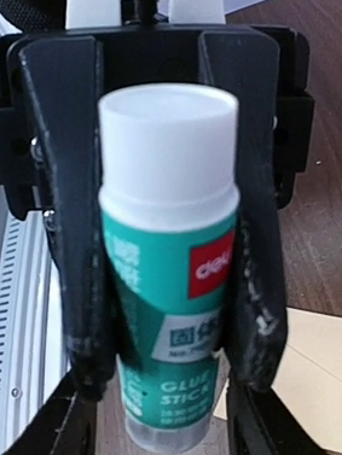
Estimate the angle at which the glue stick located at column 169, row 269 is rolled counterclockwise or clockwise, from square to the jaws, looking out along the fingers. 0°
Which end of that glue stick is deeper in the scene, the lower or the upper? lower
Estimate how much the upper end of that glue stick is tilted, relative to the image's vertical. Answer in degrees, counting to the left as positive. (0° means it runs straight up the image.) 0
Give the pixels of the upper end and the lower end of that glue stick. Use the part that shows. column 167, row 84 and column 169, row 453
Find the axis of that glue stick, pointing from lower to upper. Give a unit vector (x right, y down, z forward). x=0.00, y=-0.87, z=-0.50
